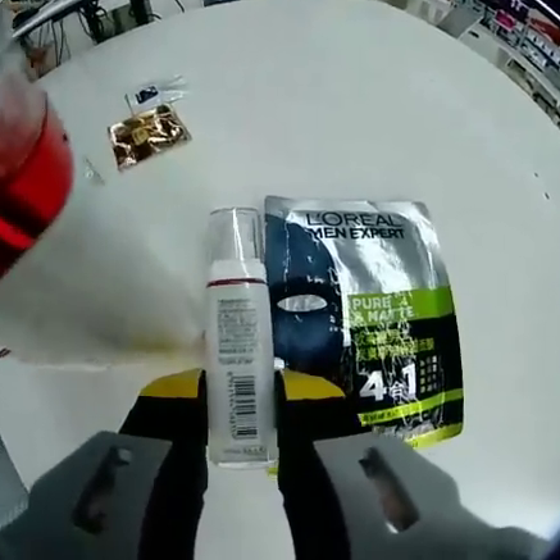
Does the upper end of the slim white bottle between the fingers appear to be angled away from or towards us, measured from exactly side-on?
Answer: away
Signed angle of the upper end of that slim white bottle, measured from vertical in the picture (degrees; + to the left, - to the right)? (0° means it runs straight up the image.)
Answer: 1
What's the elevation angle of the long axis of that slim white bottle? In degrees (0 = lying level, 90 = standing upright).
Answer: 2°
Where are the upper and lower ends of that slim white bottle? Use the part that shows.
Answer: (237, 208) and (242, 466)
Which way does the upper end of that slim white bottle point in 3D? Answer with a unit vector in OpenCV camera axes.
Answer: x=-0.08, y=-0.93, z=0.35
